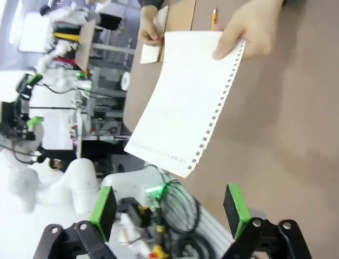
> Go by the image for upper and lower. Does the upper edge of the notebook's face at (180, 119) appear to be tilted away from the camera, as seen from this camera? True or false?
true
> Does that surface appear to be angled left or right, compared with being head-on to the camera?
left
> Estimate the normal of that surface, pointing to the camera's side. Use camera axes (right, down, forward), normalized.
x=-0.55, y=-0.43, z=-0.72
